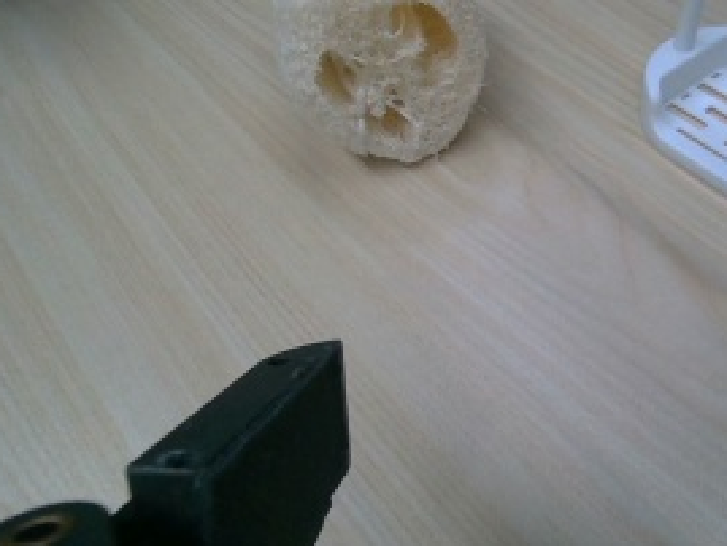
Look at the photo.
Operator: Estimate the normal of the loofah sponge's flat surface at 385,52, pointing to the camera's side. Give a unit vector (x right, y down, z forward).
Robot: [0.08, 0.57, -0.81]
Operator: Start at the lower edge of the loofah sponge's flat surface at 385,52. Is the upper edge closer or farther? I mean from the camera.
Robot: closer
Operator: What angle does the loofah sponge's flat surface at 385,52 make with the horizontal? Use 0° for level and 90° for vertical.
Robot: 75 degrees
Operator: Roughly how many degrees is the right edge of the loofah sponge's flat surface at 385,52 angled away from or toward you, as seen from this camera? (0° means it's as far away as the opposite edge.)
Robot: 6 degrees away from me
